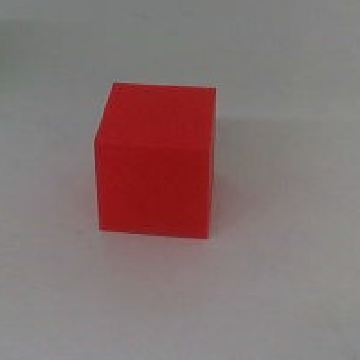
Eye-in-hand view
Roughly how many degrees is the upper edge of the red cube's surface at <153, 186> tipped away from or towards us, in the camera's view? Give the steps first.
Normal (right, down, forward): [-0.09, 0.66, -0.75]
Result: towards by 42°
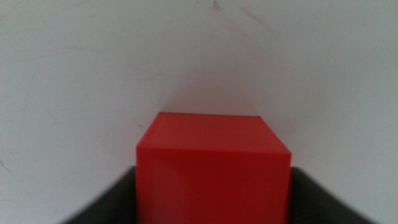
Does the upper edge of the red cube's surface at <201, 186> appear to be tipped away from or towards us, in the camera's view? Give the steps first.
Normal (right, down, forward): [0.04, 0.19, -0.98]
Result: towards
